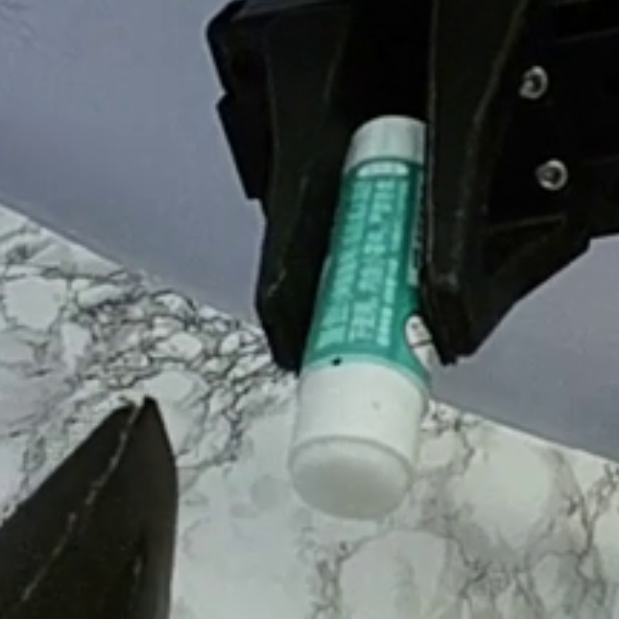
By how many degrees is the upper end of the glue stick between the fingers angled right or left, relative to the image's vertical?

right by 6°

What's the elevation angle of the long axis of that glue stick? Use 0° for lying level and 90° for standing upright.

13°

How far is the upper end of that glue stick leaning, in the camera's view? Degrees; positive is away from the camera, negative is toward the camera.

45

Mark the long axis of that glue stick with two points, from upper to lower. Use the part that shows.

(387,115) and (348,517)

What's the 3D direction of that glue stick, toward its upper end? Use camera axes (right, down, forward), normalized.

x=0.12, y=-0.72, z=0.68

